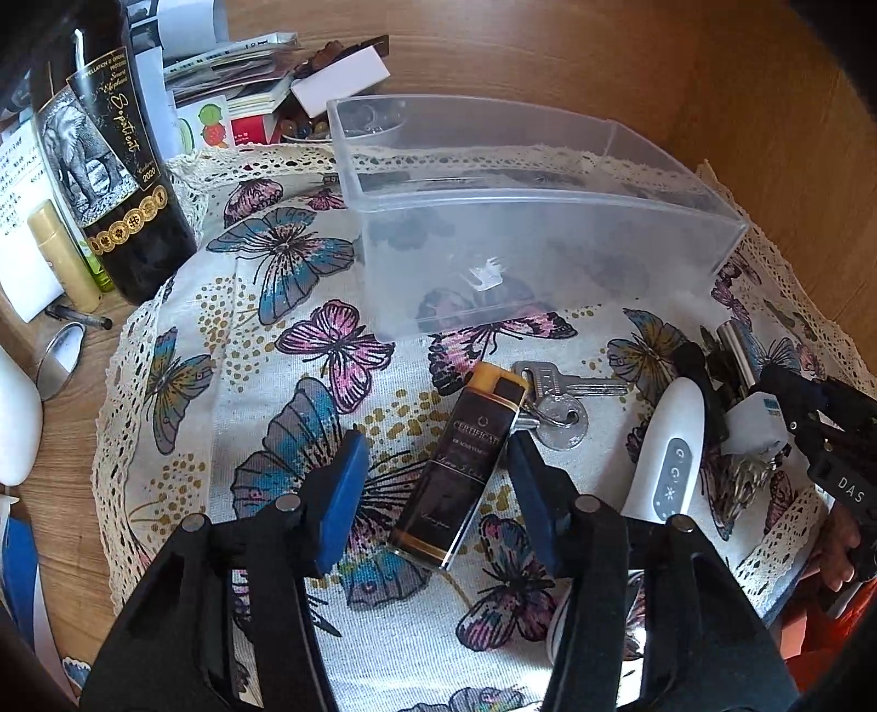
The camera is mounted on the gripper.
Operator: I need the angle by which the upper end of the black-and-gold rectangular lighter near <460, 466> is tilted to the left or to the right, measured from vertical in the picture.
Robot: 25 degrees to the right
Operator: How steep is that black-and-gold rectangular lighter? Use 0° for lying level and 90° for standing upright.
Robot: 3 degrees
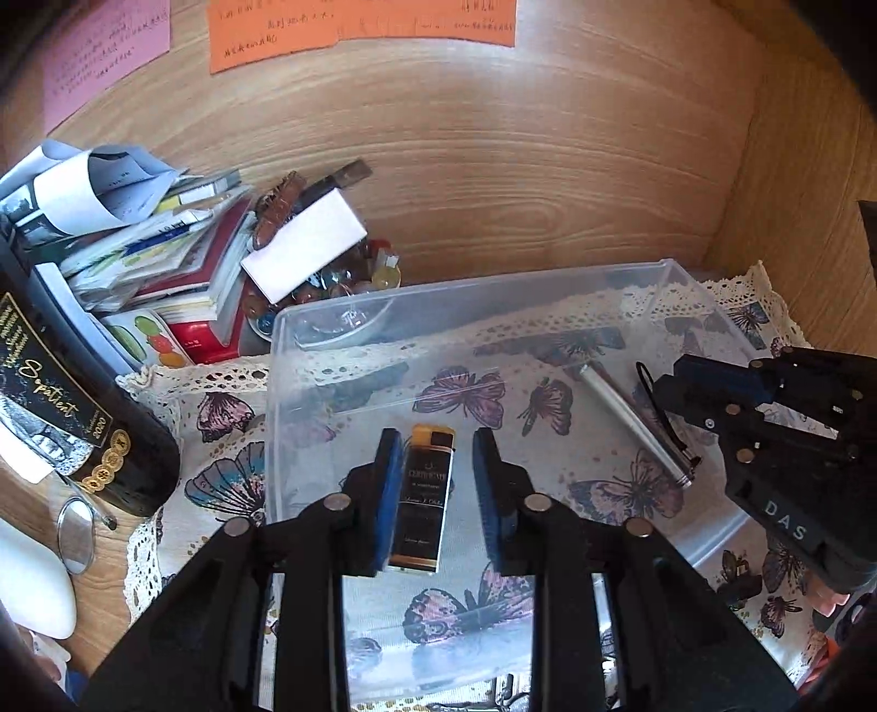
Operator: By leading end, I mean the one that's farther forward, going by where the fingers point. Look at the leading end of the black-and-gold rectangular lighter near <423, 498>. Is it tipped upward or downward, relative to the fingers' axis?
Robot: upward
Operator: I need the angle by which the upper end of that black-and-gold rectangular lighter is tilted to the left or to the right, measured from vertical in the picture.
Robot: 9 degrees to the right
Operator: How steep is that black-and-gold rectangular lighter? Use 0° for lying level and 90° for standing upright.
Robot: 0 degrees
